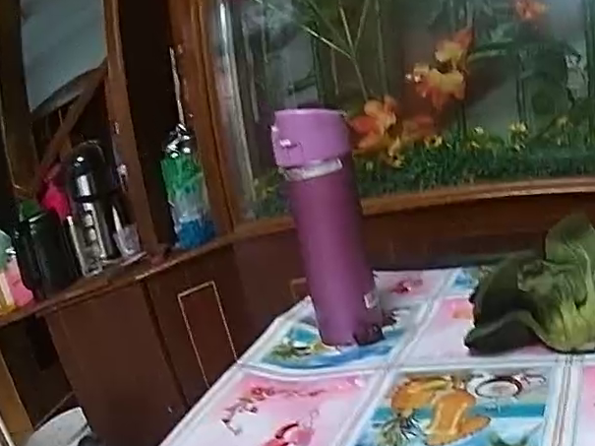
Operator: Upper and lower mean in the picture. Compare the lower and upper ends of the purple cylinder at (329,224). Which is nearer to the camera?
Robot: the upper end
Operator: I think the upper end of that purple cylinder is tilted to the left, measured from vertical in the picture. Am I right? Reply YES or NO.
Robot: YES
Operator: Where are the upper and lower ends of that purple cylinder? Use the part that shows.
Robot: (309,102) and (356,347)
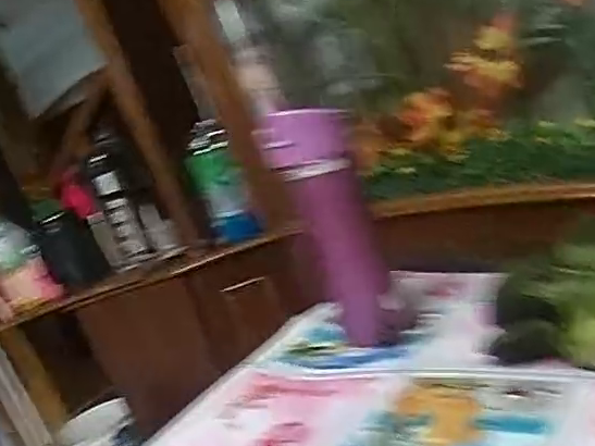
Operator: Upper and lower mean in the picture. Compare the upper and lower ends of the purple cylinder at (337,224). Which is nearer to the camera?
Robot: the upper end
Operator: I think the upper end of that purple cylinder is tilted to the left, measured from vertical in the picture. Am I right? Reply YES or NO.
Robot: YES
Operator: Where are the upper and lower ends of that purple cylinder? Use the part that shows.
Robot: (294,106) and (377,344)
